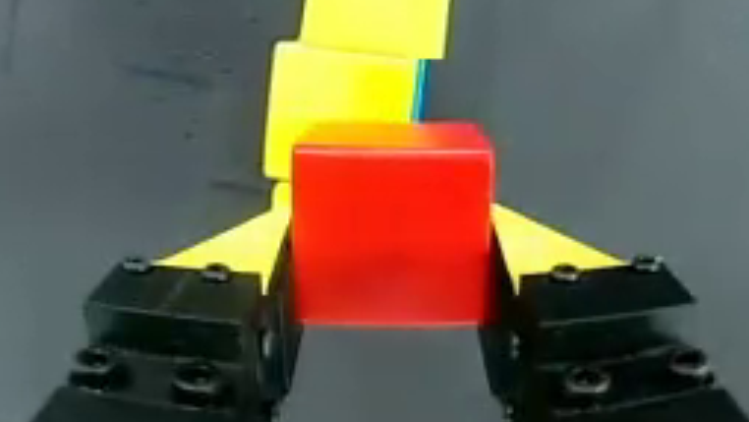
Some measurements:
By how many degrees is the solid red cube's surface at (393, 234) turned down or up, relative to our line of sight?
22 degrees down.

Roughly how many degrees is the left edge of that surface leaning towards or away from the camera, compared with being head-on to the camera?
1 degree away from the camera.

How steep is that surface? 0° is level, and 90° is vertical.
4 degrees.

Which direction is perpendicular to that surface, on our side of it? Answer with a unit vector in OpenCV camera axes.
x=-0.04, y=0.34, z=-0.94

